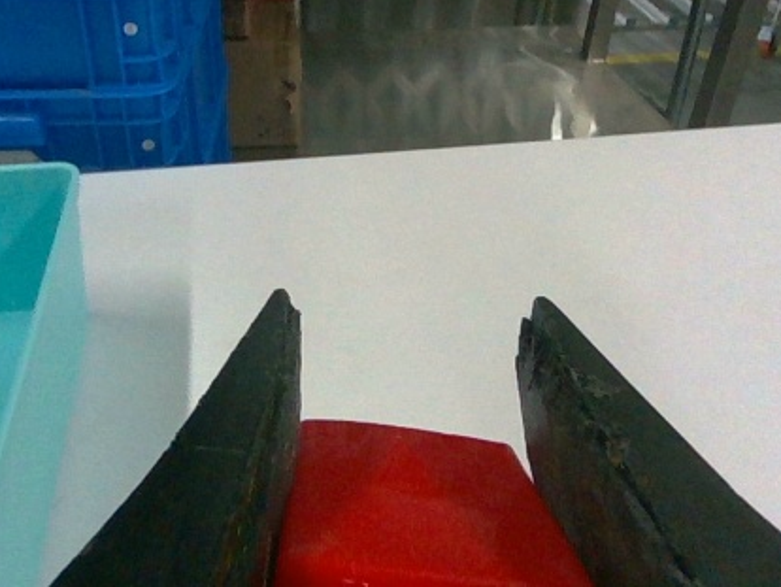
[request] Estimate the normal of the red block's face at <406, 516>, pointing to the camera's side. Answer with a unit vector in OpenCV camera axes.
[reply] [0.04, -0.92, -0.39]
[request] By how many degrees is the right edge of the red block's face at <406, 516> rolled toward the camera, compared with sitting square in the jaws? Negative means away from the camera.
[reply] 0
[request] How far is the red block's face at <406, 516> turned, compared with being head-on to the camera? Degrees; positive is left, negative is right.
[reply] -5
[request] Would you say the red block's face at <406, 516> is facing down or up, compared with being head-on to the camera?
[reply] Up
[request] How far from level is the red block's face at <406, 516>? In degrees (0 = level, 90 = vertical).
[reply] 19 degrees
